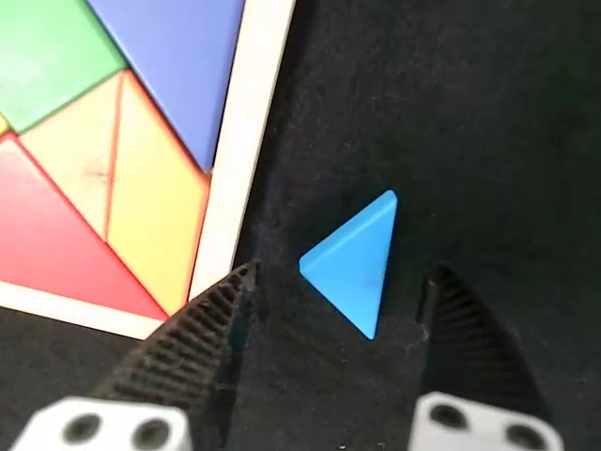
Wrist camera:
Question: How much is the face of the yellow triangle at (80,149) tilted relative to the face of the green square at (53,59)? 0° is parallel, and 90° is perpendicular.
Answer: 0 degrees

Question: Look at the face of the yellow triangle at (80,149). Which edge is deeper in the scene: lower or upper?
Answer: the lower edge

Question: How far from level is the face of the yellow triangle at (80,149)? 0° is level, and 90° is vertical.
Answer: 2 degrees

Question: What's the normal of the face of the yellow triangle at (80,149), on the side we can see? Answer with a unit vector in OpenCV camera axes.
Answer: (-0.03, 0.41, -0.91)

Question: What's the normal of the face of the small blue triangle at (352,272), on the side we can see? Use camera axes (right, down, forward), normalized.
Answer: (0.00, 0.40, -0.92)

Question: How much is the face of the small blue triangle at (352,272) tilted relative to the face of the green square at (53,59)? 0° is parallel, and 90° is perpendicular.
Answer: 2 degrees

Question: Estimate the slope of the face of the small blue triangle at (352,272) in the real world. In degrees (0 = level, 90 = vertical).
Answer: 2 degrees

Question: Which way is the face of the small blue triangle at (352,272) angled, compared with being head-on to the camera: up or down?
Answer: down

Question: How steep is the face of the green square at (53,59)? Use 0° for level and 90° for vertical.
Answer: 3 degrees

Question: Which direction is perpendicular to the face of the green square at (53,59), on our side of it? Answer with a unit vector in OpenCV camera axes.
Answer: (-0.03, 0.40, -0.92)

